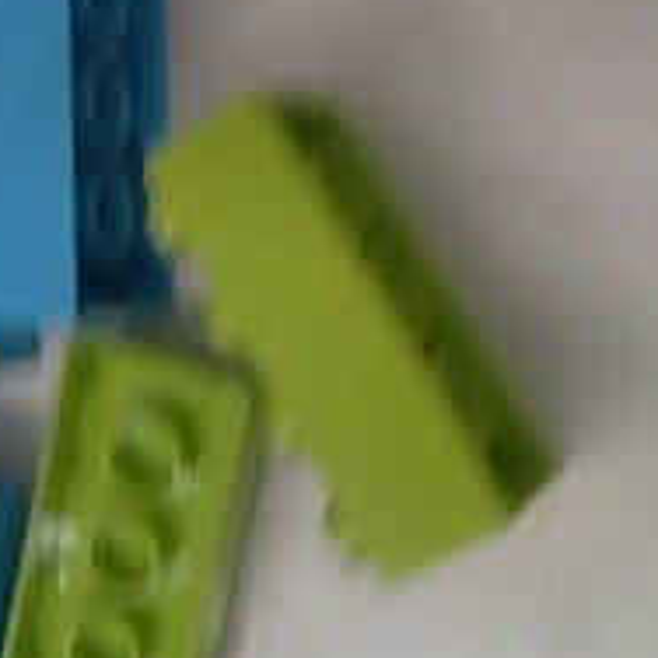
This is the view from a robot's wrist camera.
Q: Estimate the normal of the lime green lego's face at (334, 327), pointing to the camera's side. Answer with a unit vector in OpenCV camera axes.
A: x=-0.32, y=0.10, z=-0.94
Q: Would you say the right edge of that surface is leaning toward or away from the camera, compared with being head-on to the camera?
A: Toward the camera
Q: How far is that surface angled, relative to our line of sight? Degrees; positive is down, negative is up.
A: 6
